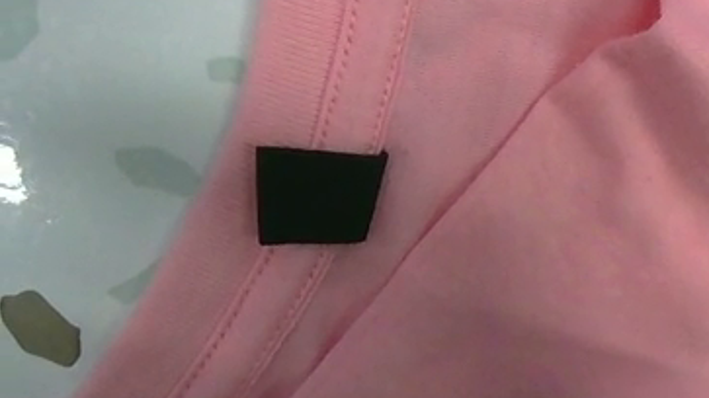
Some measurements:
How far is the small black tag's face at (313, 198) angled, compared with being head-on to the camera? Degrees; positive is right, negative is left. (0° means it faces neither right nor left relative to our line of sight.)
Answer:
15
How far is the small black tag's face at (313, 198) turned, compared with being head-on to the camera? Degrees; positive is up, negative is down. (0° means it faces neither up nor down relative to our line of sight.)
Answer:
-13
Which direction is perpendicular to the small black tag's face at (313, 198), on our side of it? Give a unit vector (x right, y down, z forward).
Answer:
[0.29, 0.22, -0.93]
